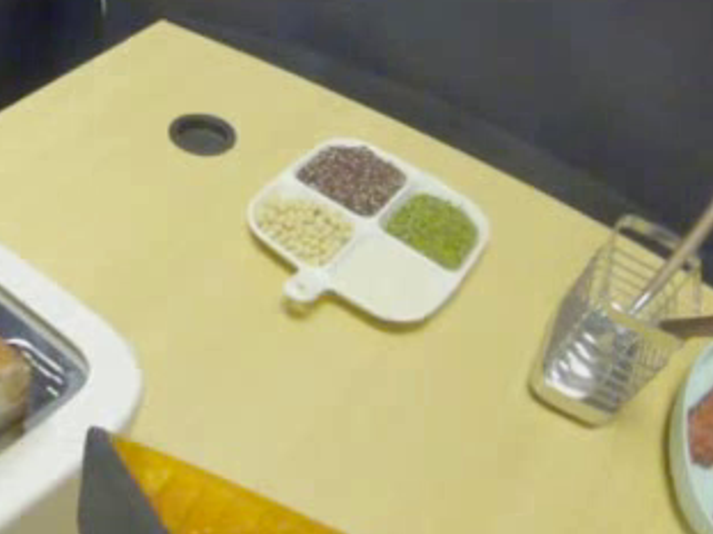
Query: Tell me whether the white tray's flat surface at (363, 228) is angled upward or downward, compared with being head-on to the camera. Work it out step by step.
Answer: Normal (right, down, forward): (0.30, -0.63, -0.72)
Result: up
